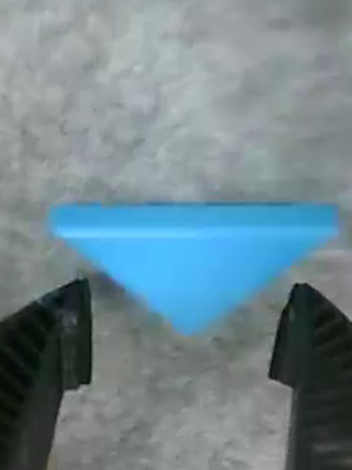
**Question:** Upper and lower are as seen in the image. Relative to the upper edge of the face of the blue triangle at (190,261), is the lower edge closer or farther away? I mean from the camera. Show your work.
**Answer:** Normal (right, down, forward): [0.02, 0.56, -0.83]
Result: farther away

